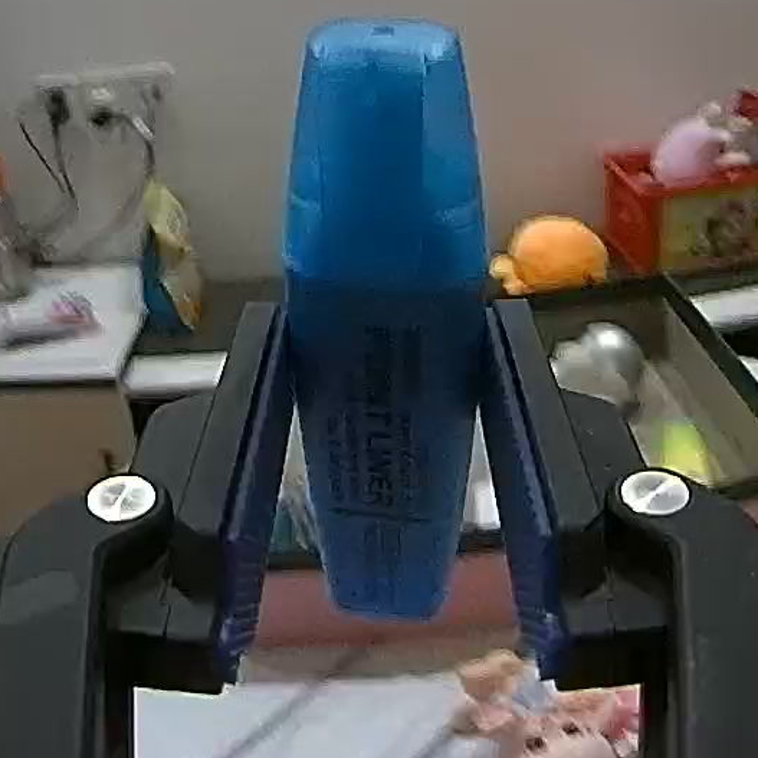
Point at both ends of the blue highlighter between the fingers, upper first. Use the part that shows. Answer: (x=391, y=21) and (x=386, y=619)
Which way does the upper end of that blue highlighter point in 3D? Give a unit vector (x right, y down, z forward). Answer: [0.00, -0.84, -0.54]
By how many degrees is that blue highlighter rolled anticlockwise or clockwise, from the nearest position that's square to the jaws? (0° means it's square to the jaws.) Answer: 0°.
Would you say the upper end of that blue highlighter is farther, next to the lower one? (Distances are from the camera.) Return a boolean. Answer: False
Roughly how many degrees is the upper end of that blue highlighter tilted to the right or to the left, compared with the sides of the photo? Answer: 1° right.
